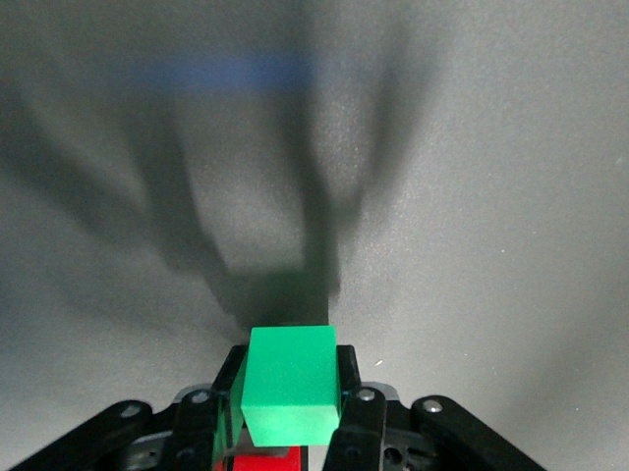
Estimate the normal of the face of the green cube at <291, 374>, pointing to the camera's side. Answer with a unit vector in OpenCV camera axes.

[-0.01, -0.82, -0.58]

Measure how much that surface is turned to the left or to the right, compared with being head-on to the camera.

left by 3 degrees

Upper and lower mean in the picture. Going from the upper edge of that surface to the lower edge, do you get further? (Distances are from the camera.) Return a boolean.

false

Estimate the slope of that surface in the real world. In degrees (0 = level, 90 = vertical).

85 degrees

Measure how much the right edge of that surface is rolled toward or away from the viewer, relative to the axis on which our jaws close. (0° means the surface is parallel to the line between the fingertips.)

away by 1 degree

